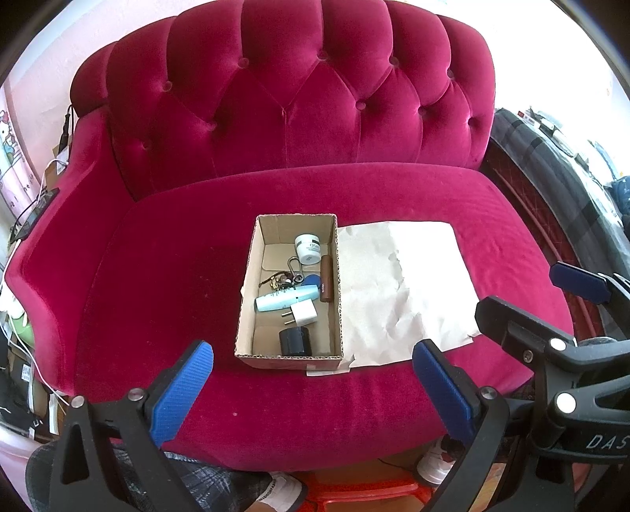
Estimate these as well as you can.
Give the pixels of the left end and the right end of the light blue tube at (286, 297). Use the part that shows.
(254, 307) and (319, 288)
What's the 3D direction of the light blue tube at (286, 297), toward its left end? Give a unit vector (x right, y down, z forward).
x=-0.95, y=0.26, z=-0.16
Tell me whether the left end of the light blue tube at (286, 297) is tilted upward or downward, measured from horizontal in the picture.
Downward.
